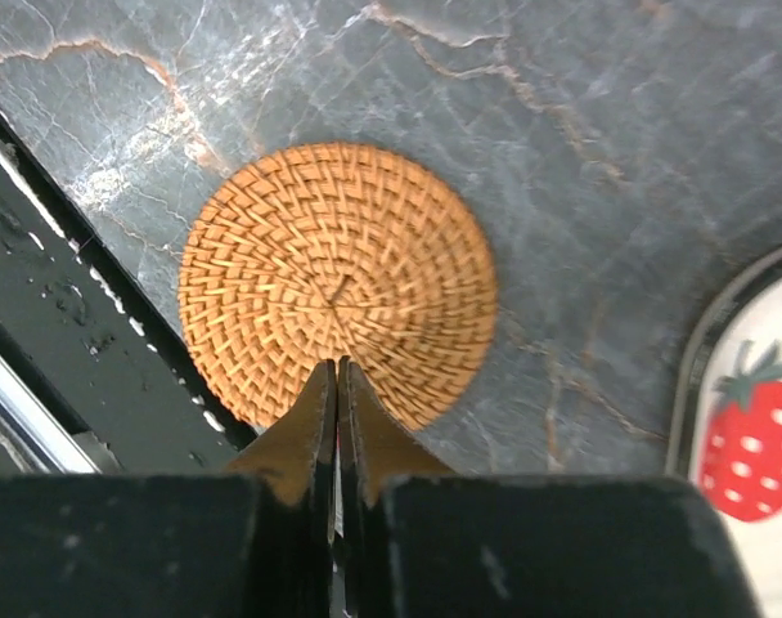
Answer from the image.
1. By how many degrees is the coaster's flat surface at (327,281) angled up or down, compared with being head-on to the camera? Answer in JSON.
{"direction": "down", "degrees": 11}
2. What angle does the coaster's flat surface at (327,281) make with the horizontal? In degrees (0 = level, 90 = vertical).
1 degree
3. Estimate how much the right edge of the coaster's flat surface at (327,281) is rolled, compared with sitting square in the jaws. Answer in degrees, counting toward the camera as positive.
4
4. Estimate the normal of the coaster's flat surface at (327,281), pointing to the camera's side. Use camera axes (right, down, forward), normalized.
[0.02, 0.24, -0.97]
